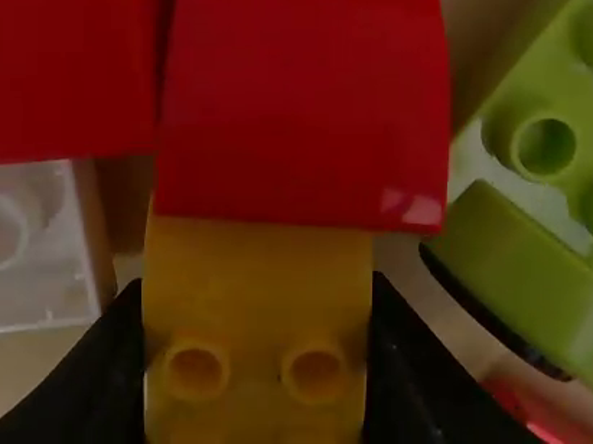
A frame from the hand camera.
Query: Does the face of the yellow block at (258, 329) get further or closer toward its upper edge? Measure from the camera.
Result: Closer.
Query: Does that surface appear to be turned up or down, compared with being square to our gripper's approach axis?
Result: Up.
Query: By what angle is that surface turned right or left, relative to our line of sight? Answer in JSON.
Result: {"direction": "right", "degrees": 1}
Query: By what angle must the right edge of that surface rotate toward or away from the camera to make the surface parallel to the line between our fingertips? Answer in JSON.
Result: {"turn": "toward", "degrees": 1}
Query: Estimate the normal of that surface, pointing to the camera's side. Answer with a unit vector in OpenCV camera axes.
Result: (0.07, 0.27, -0.96)
